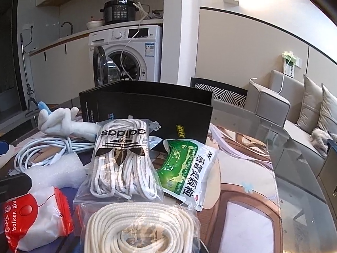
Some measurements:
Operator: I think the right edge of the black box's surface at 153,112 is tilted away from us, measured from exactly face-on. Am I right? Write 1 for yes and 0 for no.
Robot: 0
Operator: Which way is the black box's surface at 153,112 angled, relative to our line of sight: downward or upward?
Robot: down
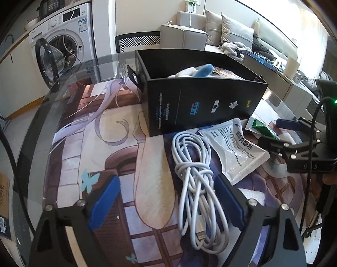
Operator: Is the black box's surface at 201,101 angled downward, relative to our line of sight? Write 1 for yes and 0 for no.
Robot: 1
